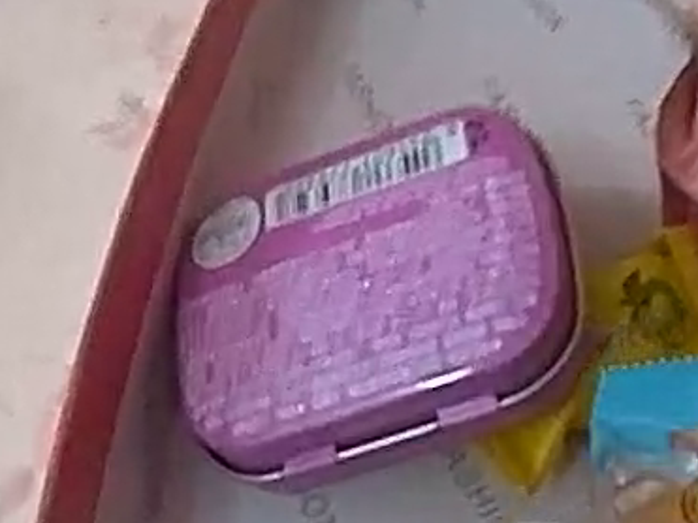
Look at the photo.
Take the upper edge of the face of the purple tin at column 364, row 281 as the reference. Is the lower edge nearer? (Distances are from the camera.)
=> Yes.
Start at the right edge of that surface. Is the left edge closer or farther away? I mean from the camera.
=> Farther away.
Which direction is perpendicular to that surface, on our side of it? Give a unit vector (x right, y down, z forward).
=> (-0.40, -0.49, -0.77)
